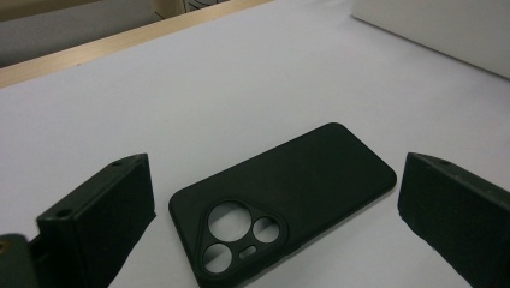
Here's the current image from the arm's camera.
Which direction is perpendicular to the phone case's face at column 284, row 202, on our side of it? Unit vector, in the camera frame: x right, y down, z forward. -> x=0.03, y=-0.66, z=-0.75
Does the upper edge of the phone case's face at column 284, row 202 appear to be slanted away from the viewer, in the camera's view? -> yes
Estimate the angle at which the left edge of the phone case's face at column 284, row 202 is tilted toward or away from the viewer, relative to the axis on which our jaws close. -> toward by 2°
